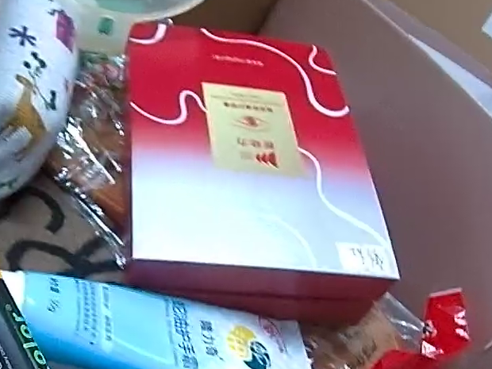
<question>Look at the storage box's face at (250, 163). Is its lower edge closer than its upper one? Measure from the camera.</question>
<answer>yes</answer>
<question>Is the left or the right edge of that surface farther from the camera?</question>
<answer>right</answer>
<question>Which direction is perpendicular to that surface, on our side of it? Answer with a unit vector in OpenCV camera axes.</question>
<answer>[0.27, -0.65, -0.71]</answer>
